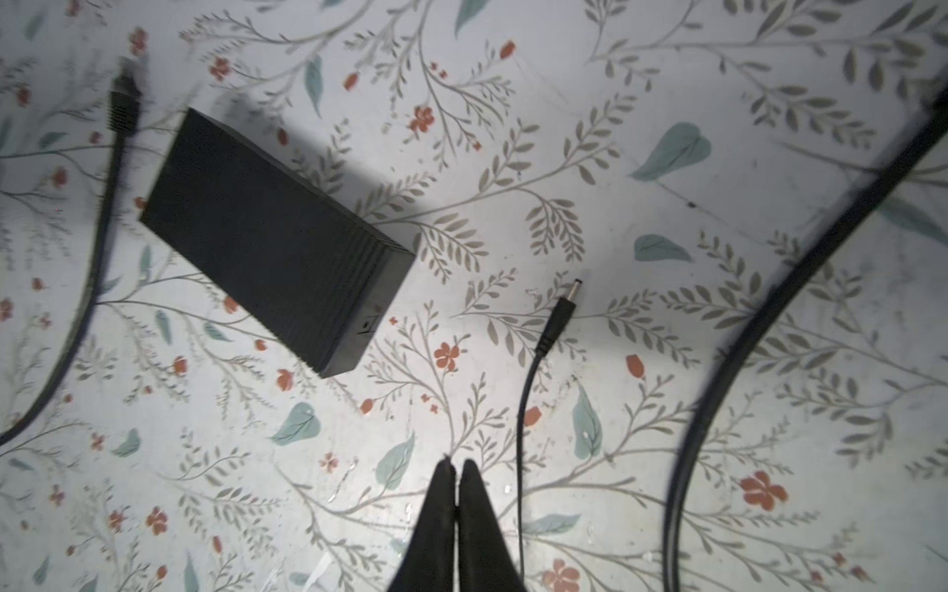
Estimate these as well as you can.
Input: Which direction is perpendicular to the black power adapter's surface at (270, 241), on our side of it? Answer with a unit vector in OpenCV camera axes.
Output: [-0.20, 0.01, -0.98]
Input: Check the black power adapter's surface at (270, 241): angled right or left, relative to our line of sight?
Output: left
